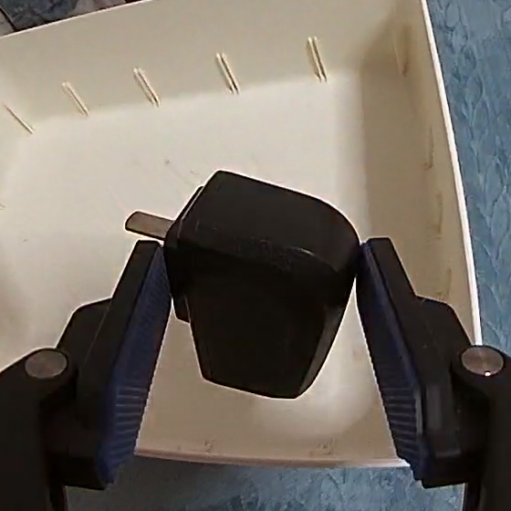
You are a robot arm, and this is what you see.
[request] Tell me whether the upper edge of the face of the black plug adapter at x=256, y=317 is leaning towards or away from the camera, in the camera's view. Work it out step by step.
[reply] Normal (right, down, forward): (-0.19, 0.73, -0.66)
Result: Towards
